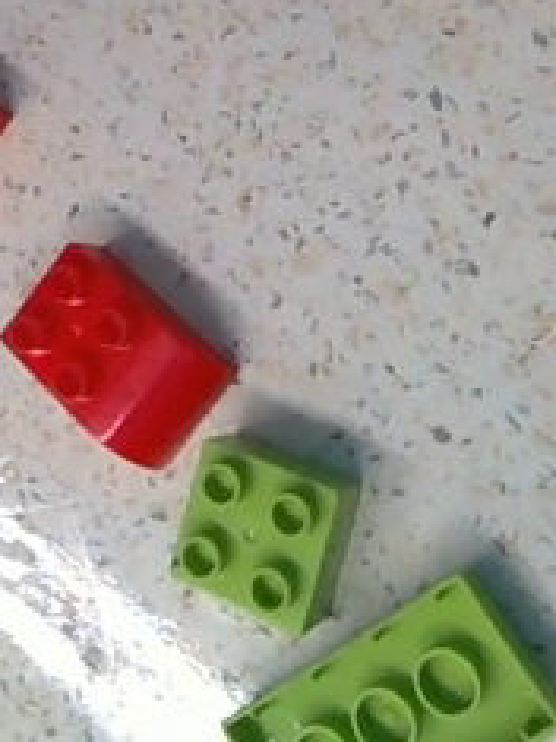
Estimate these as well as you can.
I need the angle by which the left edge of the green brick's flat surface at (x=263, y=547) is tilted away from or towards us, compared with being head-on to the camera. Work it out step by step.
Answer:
Normal (right, down, forward): [-0.28, 0.02, -0.96]
Result: 18 degrees away from us
